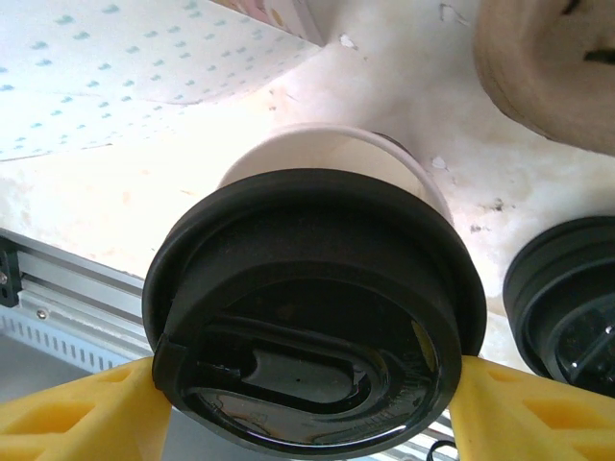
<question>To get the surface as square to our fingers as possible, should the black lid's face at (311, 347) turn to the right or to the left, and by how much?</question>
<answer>turn it 2° right</answer>
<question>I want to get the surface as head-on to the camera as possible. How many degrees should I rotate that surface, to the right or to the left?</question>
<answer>turn it 2° right</answer>
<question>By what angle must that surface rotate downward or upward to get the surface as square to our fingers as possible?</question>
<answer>turn it 5° up</answer>
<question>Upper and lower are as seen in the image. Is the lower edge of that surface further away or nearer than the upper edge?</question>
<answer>further away</answer>
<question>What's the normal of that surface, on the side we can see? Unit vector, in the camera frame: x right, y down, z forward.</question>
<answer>(-0.04, 0.49, -0.87)</answer>
